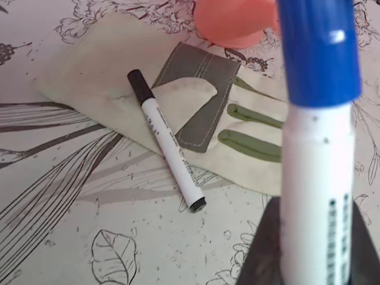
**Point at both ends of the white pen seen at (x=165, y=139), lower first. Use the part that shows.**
(x=199, y=210) and (x=133, y=70)

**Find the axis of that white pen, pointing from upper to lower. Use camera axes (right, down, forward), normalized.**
[0.46, 0.82, -0.33]

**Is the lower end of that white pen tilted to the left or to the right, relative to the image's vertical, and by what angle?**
25 degrees right

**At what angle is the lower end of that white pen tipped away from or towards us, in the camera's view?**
22 degrees towards

